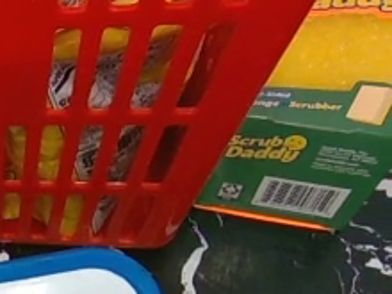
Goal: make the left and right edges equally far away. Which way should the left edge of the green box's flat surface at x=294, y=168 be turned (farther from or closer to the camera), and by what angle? turn it closer to the camera by 8 deg
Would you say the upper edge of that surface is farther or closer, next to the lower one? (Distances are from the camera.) closer
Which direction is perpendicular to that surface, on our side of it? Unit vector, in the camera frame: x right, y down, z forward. (-0.14, 0.73, -0.67)
